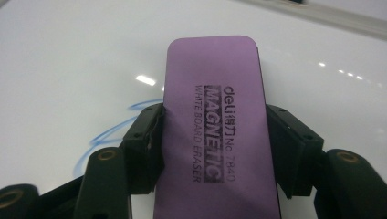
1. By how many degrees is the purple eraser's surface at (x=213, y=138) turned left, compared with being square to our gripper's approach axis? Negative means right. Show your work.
Normal (right, down, forward): [-0.08, -0.33, -0.94]
Fingers: [-0.01, -0.31, 0.95]
Result: 6
